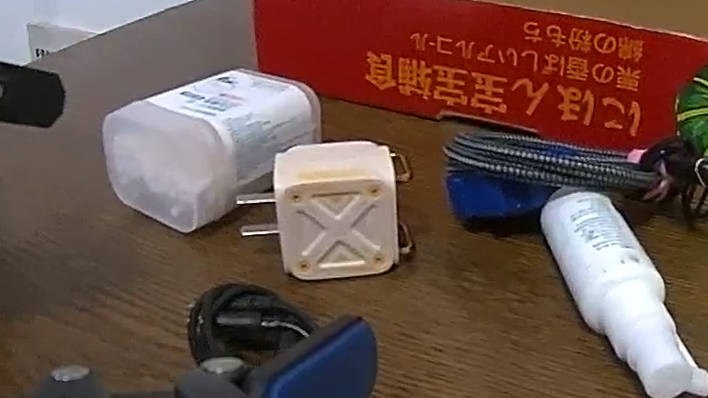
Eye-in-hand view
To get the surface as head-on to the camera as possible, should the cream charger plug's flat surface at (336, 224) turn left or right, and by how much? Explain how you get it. Normal (right, down, forward): [0.05, 0.43, -0.90]
Result: Turn it 2° left.
